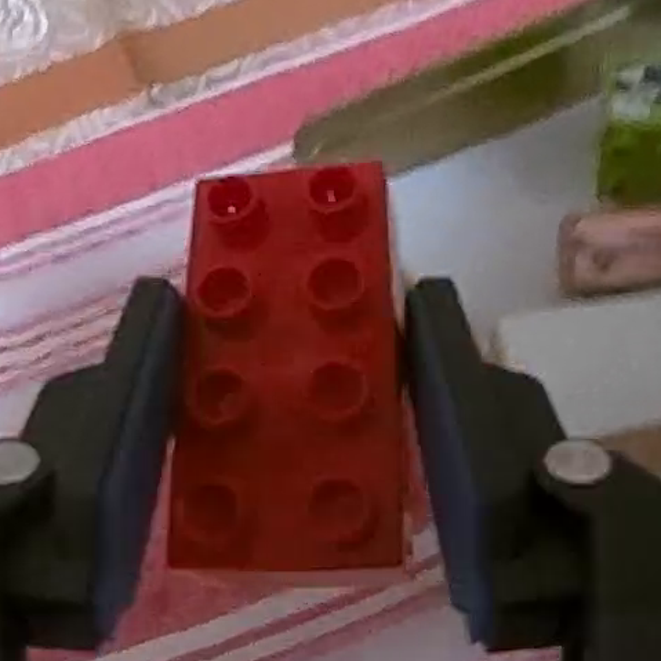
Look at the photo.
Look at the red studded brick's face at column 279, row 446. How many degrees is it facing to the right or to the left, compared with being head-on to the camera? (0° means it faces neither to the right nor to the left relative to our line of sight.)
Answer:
12 degrees to the left.
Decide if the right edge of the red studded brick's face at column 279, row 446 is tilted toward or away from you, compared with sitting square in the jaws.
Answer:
Toward me.
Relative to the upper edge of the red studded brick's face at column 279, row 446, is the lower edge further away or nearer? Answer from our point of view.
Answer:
Nearer.
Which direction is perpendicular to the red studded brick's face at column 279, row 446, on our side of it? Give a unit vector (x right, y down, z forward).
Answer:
[-0.14, -0.38, -0.91]
